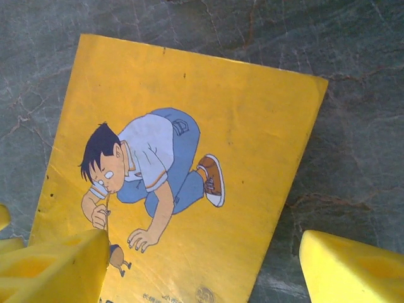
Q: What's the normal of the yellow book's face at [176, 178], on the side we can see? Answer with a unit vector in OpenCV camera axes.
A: x=-0.42, y=-0.01, z=-0.91
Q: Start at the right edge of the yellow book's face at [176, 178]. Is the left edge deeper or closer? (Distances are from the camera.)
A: Deeper
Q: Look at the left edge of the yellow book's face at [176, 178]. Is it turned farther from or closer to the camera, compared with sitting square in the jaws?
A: Farther
